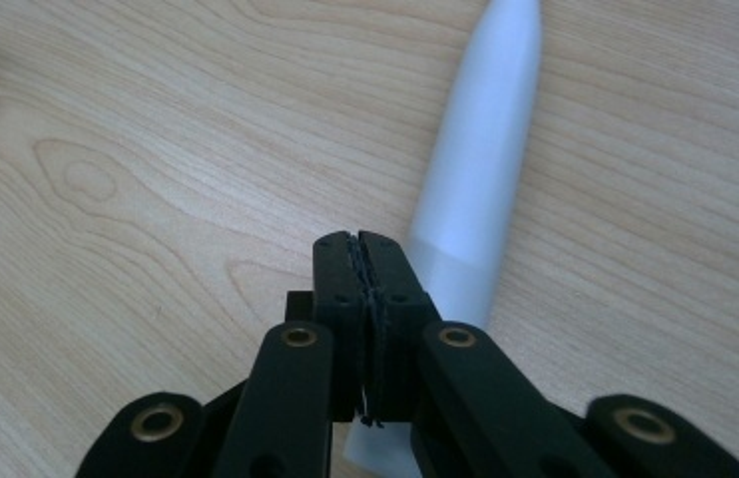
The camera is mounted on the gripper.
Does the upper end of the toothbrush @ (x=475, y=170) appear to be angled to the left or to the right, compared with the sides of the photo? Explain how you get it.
Ends: upper (x=517, y=0); lower (x=437, y=316)
Result: to the right
